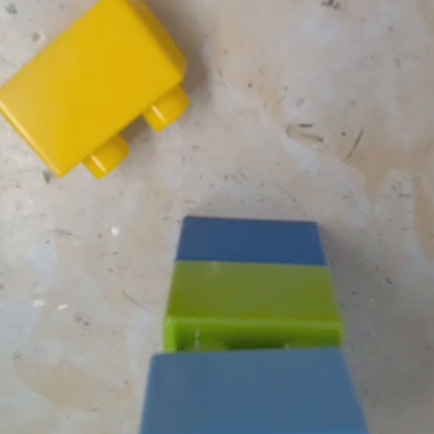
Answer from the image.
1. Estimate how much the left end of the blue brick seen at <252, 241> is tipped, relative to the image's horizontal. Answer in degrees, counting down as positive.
-2
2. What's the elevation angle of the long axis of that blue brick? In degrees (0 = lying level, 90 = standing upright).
1°
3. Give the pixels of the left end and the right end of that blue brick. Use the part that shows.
<177, 239> and <327, 243>
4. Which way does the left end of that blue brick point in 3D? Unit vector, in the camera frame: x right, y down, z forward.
[-1.00, -0.03, 0.05]
